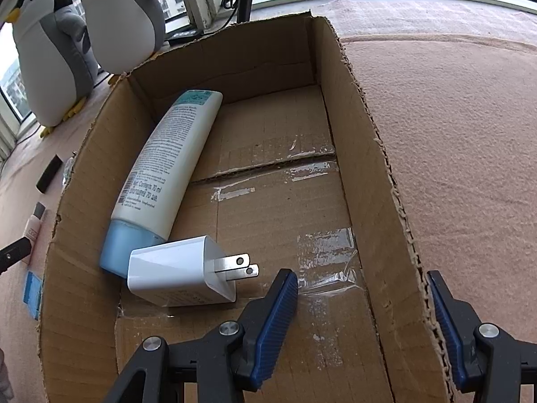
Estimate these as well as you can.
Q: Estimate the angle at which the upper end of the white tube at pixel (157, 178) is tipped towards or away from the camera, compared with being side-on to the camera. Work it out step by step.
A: Ends: upper (210, 86); lower (121, 277)
Axis, lower to upper (right, down, forward): [0.24, -0.86, 0.45]
Result: 26 degrees away from the camera
